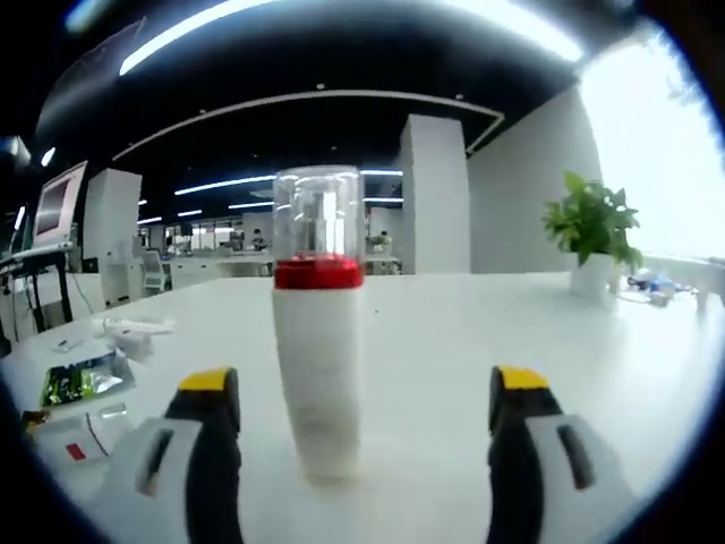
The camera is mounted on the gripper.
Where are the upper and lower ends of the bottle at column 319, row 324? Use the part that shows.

column 319, row 165 and column 333, row 479

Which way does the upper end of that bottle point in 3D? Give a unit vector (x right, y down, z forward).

(-0.01, -1.00, -0.03)

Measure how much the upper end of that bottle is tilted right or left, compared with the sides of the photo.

2 degrees left

